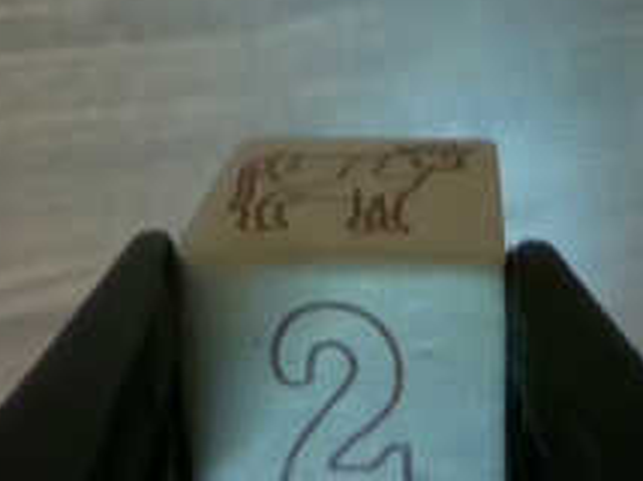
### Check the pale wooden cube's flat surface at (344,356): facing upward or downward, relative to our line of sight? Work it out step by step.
Normal (right, down, forward): [-0.08, 0.29, -0.95]
Result: Down

